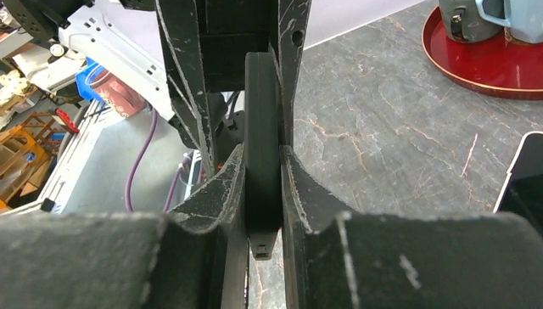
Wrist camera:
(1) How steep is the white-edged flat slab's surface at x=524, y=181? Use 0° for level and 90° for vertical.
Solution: 2°.
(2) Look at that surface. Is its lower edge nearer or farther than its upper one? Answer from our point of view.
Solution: Nearer.
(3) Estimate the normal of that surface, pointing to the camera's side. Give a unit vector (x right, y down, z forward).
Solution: (-0.45, -0.57, -0.69)
